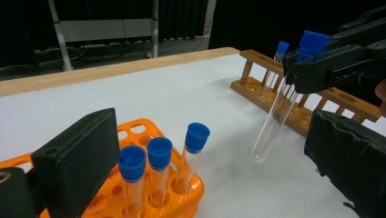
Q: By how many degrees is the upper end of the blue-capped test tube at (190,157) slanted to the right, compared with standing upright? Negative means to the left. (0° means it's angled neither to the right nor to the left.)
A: 4
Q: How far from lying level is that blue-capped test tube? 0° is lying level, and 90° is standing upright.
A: 85 degrees
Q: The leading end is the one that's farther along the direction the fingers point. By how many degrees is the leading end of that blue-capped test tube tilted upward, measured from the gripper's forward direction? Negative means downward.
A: -72
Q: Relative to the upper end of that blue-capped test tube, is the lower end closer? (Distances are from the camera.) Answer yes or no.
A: no
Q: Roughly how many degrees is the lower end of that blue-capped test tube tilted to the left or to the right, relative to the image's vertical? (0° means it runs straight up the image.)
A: left by 17 degrees
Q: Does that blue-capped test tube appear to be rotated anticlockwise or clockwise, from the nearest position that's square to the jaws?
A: clockwise
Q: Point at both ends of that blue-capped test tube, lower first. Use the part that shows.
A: (178,193) and (200,123)
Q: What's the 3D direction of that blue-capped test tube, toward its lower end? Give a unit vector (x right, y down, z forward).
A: x=-0.21, y=0.79, z=0.57
